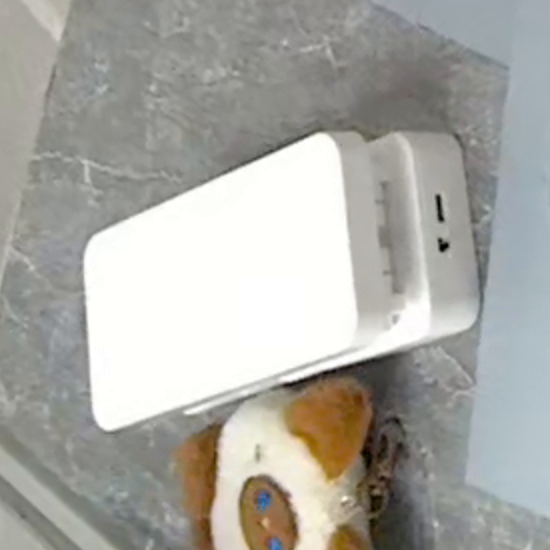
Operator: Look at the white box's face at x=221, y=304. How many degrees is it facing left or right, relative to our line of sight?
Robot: left by 54 degrees
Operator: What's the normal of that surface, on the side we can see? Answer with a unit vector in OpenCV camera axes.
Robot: [-0.79, 0.06, -0.61]
